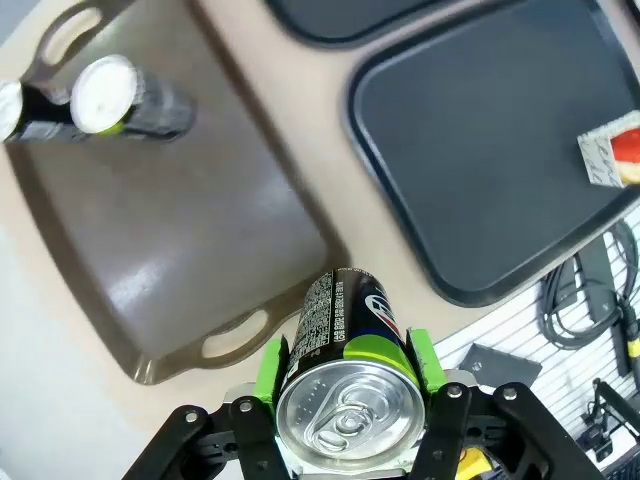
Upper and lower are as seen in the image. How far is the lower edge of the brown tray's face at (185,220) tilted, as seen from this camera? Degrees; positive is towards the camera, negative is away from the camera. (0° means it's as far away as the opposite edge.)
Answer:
-10
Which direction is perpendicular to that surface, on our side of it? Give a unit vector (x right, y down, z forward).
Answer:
x=-0.05, y=0.22, z=-0.98
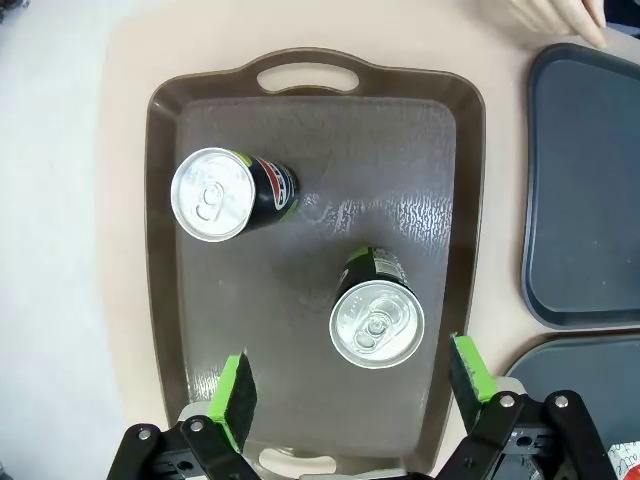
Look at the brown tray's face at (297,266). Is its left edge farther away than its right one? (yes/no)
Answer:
Yes.
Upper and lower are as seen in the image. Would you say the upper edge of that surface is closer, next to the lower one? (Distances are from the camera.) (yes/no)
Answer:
Yes.
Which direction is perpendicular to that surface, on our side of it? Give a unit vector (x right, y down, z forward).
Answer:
x=-0.14, y=0.16, z=-0.98
